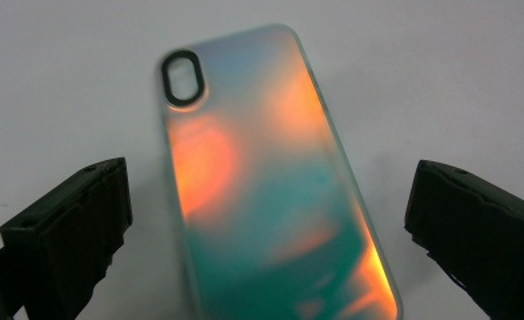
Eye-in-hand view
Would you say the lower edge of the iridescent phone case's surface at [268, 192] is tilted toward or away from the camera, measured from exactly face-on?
toward the camera
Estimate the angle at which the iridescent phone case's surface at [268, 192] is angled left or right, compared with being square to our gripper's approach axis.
5 degrees left
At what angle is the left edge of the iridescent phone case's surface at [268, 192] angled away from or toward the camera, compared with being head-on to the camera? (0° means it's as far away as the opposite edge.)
1 degree toward the camera
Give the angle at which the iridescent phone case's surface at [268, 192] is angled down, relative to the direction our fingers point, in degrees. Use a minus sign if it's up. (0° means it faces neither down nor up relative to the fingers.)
-38
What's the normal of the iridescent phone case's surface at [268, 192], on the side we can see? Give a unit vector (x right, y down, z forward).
(0.00, -0.33, -0.95)
